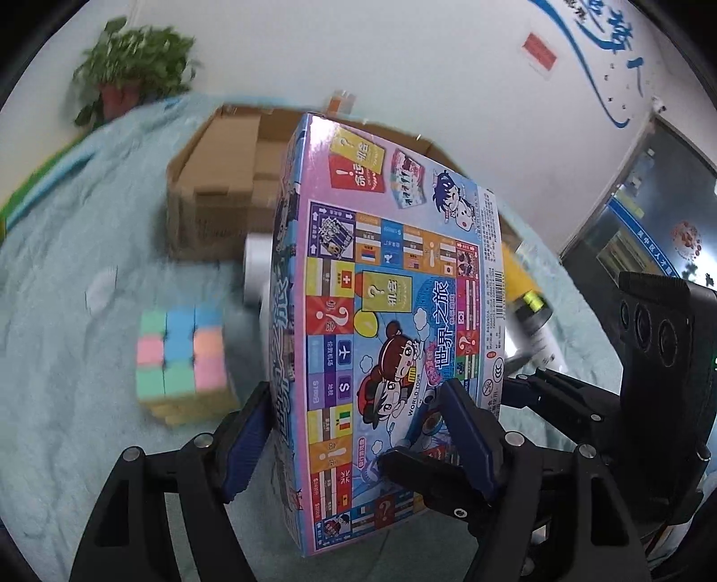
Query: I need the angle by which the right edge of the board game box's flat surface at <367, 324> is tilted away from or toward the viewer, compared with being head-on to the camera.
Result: 32° away.
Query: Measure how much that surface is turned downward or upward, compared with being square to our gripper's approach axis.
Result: 17° up.
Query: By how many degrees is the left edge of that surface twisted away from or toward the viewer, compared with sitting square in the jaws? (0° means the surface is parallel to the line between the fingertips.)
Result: 30° toward.
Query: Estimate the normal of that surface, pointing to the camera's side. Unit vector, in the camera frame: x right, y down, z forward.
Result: [0.50, -0.07, -0.86]
